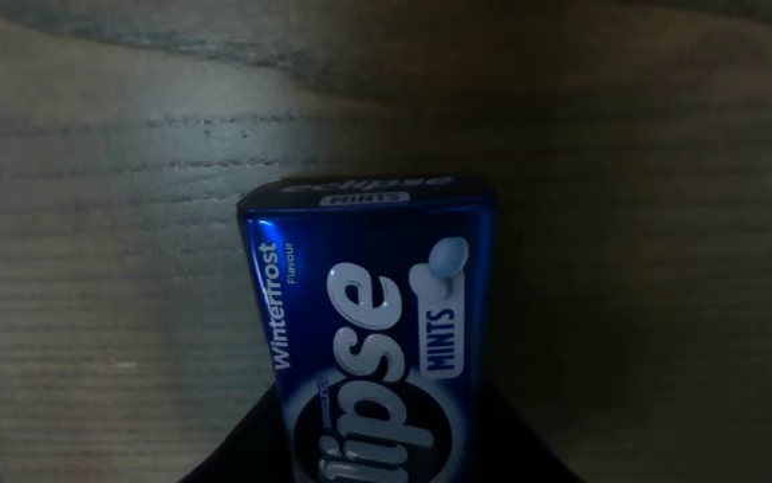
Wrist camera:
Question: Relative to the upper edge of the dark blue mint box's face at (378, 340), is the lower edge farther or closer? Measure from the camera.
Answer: farther

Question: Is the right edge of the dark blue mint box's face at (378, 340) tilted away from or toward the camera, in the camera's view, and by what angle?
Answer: toward the camera by 4°

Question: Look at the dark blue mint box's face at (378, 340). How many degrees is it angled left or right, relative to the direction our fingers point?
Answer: right by 3°

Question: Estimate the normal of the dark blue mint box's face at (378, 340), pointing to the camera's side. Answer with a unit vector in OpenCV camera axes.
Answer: [-0.05, 0.23, -0.97]

